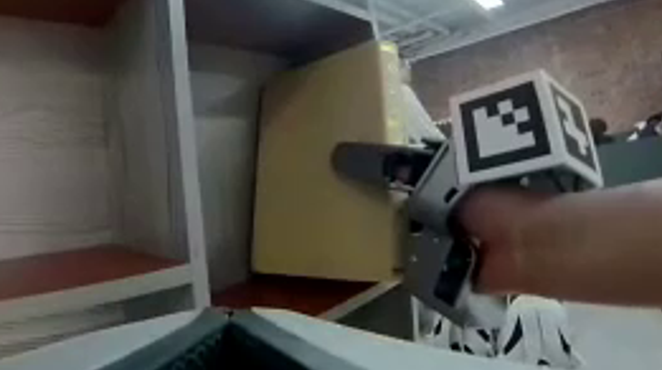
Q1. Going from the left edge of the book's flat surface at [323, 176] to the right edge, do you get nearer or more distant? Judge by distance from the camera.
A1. nearer

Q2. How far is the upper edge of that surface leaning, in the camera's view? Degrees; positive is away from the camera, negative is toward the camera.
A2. 11

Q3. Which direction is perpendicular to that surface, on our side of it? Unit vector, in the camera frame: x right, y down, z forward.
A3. x=-0.57, y=-0.13, z=-0.81

